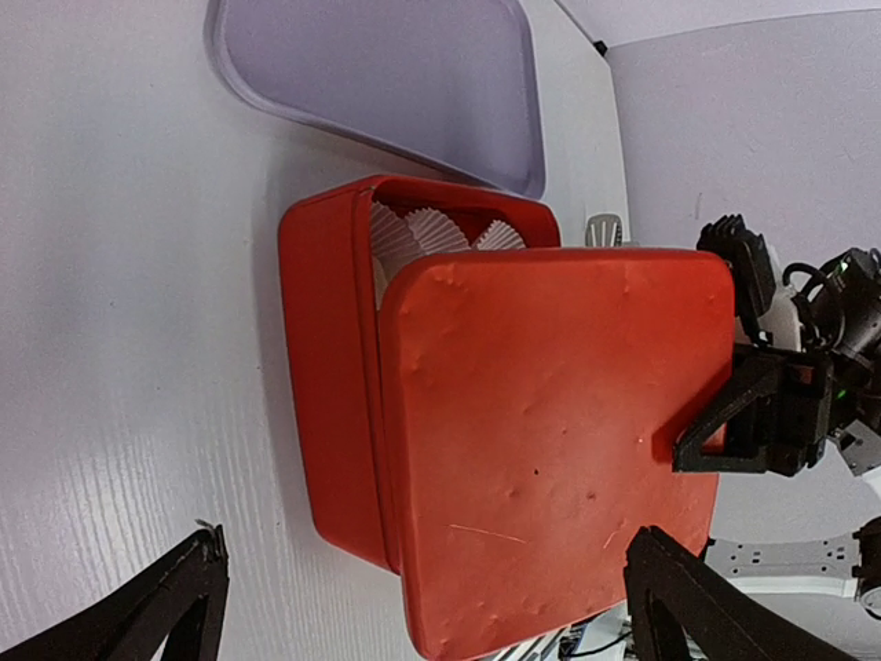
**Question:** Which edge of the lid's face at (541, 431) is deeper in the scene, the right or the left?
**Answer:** right

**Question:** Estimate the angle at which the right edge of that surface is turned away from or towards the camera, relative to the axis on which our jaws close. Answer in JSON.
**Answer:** {"direction": "away", "degrees": 18}

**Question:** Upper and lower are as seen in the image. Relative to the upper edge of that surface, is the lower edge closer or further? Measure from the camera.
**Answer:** further

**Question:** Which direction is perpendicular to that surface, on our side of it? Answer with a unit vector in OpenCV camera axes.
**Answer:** (0.33, 0.09, -0.94)

